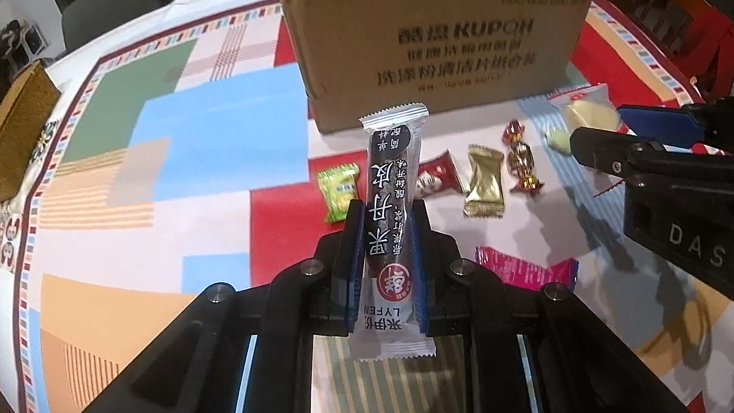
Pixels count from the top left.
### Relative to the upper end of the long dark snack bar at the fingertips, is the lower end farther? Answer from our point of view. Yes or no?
No

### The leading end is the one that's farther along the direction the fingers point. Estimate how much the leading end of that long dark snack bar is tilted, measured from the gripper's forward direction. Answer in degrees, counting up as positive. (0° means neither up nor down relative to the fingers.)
40

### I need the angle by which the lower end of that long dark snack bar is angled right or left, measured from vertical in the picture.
2° left

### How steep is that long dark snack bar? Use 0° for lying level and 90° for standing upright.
4°

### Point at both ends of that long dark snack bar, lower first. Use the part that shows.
383,360 and 392,103

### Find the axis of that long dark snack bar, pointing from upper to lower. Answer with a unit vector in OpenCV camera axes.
x=-0.07, y=0.93, z=-0.35

